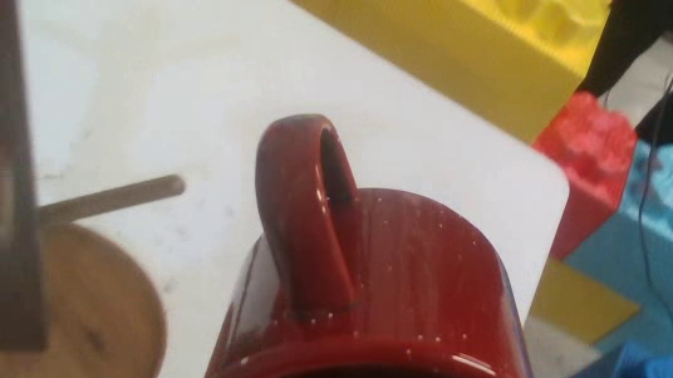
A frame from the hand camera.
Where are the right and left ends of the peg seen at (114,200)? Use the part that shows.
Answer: (185,182) and (38,218)
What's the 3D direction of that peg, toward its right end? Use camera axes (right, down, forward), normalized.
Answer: (0.96, -0.24, -0.11)
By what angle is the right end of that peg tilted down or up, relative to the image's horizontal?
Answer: Up by 14 deg.
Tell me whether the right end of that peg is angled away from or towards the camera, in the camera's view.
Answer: Towards.
